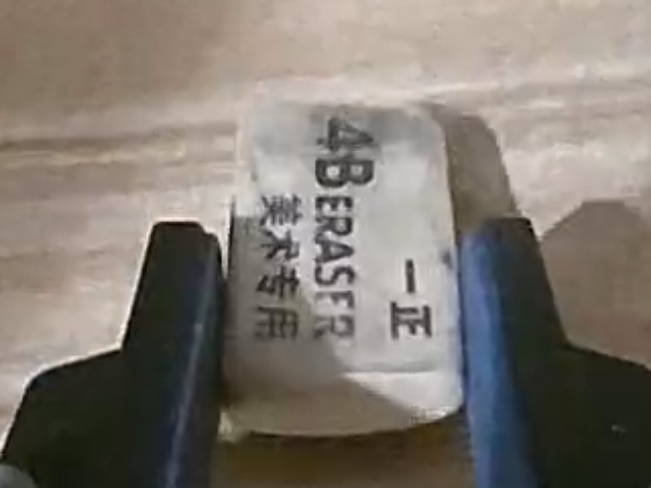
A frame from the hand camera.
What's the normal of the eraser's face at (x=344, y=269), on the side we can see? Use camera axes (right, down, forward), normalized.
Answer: (0.06, -0.47, -0.88)
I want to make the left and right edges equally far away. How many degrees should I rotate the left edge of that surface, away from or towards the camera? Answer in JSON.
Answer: {"turn": "away", "degrees": 5}
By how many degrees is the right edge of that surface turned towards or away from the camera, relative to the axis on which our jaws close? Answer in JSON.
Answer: {"direction": "away", "degrees": 4}
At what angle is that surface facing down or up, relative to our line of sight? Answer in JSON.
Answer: {"direction": "up", "degrees": 27}
